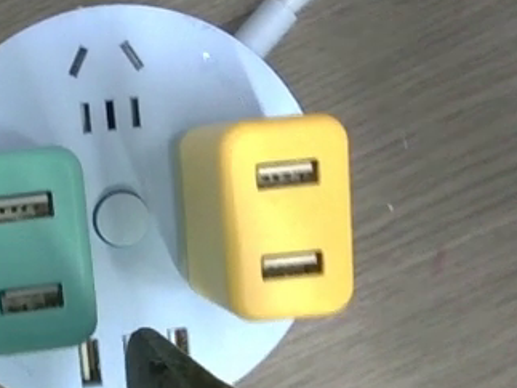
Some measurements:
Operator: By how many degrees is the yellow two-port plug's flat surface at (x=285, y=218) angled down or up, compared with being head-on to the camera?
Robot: Down by 5 degrees.
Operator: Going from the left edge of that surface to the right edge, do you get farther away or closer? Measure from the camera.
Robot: Farther away.
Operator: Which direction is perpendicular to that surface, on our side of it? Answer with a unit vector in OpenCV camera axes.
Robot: (0.33, 0.05, -0.94)
